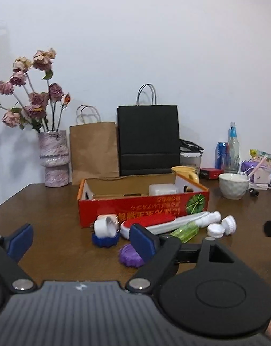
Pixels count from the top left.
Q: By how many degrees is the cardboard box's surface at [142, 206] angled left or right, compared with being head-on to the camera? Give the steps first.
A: Normal (right, down, forward): [0.20, 0.21, -0.96]
Result: 14 deg right
